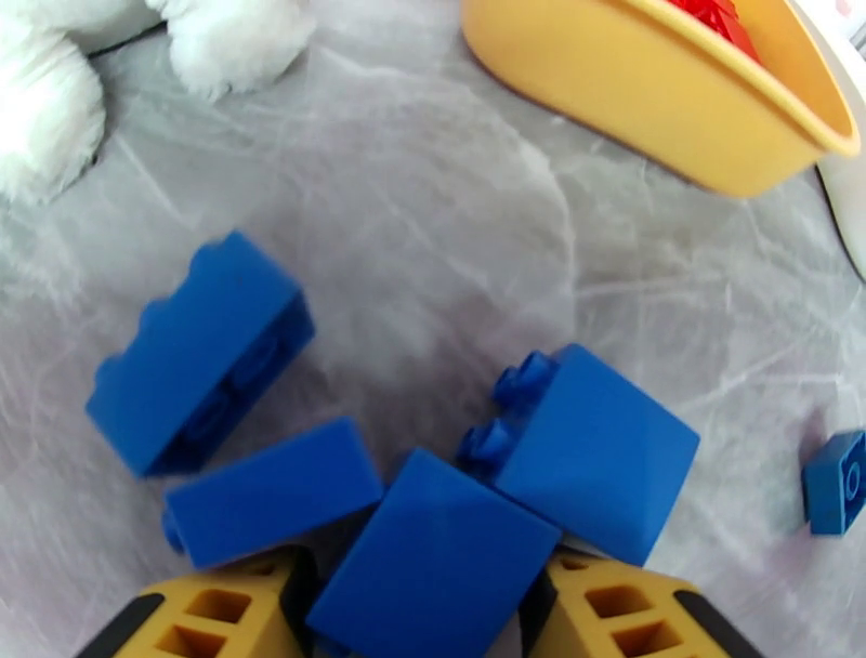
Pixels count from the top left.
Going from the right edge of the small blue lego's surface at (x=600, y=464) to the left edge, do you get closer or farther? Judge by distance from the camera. Closer
